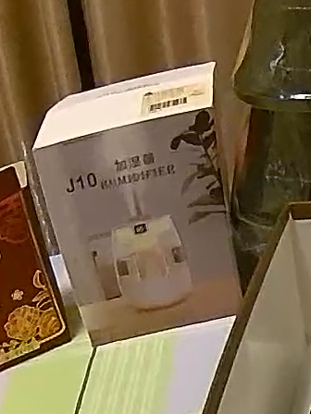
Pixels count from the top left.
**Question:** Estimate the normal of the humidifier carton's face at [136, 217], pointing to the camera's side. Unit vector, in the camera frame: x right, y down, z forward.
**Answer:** x=-0.06, y=0.42, z=-0.91

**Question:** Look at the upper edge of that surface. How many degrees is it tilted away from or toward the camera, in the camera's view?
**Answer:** 26° toward

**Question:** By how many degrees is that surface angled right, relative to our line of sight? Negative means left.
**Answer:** -5

